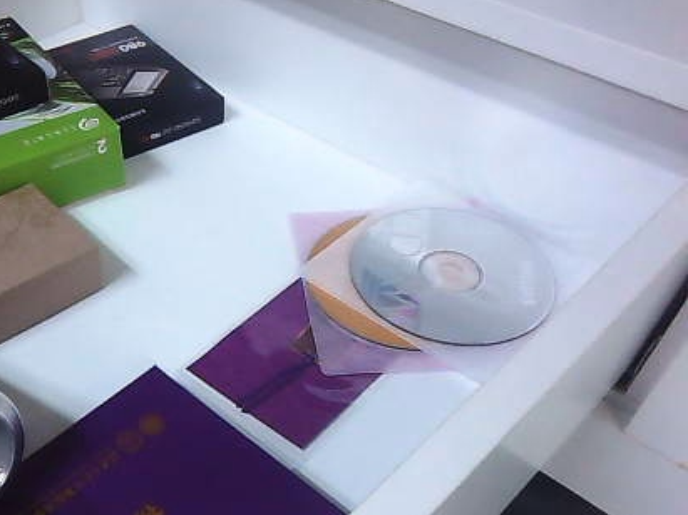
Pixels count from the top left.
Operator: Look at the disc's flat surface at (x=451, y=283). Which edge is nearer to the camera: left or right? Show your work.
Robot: Normal (right, down, forward): (0.13, -0.74, -0.66)
Result: Left.
